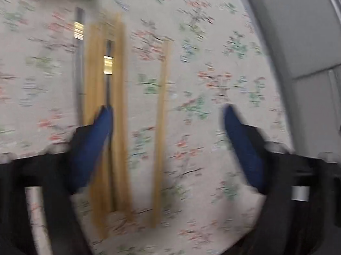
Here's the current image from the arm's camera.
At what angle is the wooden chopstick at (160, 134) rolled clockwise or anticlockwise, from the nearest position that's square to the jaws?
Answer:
Clockwise by 4°.
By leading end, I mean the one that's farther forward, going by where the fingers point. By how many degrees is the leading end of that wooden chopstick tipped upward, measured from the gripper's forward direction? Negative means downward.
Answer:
55
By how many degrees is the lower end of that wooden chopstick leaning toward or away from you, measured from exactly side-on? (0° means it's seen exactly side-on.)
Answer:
Away from me by 2°.
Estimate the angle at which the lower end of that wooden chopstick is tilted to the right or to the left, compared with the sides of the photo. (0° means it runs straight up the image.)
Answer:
To the left by 3°.
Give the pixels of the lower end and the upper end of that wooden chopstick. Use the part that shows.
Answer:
(155, 227) and (166, 39)
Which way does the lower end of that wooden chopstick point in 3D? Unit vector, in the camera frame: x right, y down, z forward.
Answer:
[-0.05, 1.00, -0.01]
